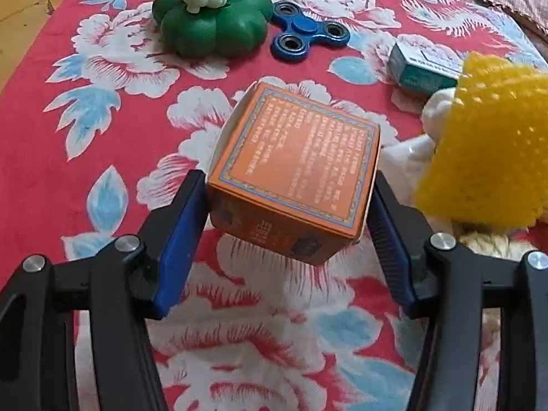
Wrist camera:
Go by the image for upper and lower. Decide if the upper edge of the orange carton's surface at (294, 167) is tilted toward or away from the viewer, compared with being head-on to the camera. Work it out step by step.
Normal (right, down, forward): x=0.11, y=-0.34, z=-0.93
Result: Away
